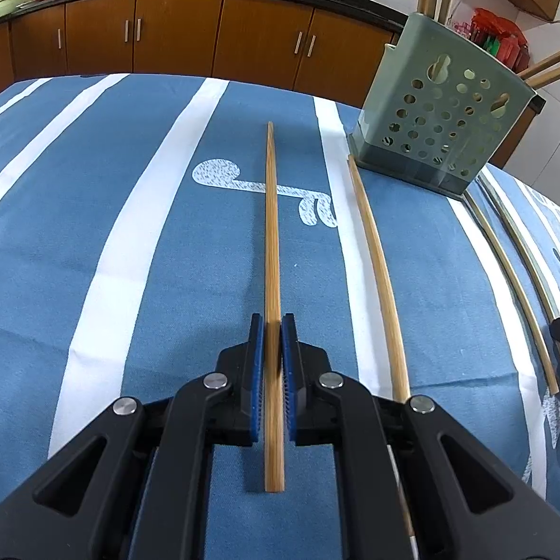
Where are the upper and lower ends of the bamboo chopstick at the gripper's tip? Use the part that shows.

column 271, row 122 and column 274, row 492

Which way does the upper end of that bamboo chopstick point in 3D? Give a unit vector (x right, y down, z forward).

(-0.02, -0.82, 0.57)

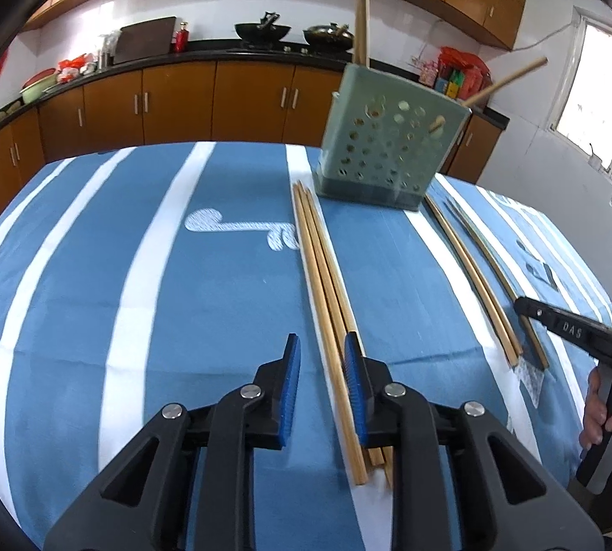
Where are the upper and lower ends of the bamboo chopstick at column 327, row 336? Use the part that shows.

column 294, row 185 and column 362, row 484

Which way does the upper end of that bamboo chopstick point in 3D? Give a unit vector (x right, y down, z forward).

(-0.15, -0.75, 0.64)

